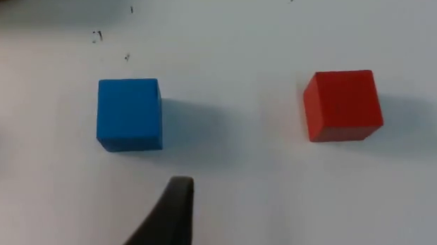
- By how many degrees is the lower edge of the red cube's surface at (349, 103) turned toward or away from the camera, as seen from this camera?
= toward the camera by 22°
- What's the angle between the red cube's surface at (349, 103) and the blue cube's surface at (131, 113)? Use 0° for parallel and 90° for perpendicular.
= 0°
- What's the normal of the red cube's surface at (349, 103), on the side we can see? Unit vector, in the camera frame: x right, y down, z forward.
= (0.03, -0.31, -0.95)
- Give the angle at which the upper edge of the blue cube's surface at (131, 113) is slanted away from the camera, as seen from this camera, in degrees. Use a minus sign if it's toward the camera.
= 20
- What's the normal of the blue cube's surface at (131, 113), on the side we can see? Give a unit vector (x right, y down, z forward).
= (0.03, -0.32, -0.95)
